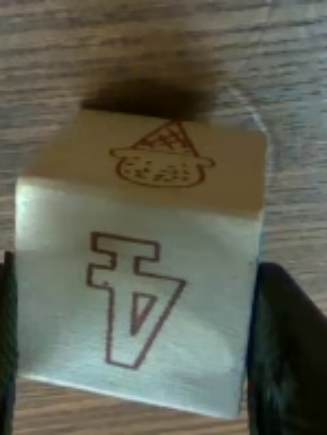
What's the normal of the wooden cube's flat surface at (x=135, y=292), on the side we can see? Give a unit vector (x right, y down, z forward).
x=-0.15, y=0.41, z=-0.90
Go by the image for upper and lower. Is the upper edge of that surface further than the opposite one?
No
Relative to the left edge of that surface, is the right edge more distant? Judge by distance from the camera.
No
